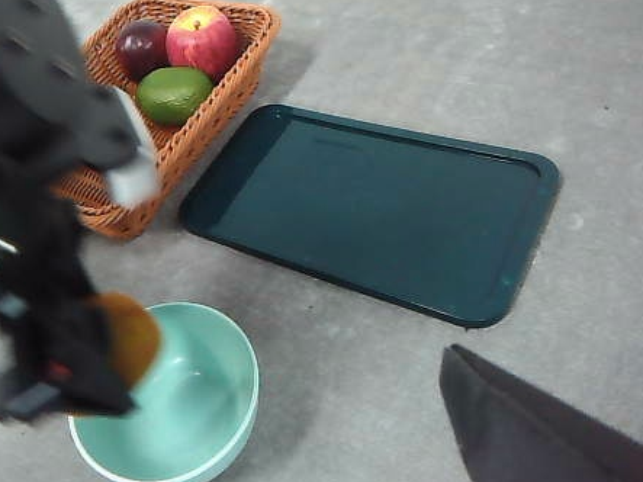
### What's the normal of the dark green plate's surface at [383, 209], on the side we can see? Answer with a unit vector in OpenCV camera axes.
x=-0.12, y=-0.62, z=-0.78

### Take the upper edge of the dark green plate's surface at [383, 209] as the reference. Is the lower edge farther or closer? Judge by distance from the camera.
closer

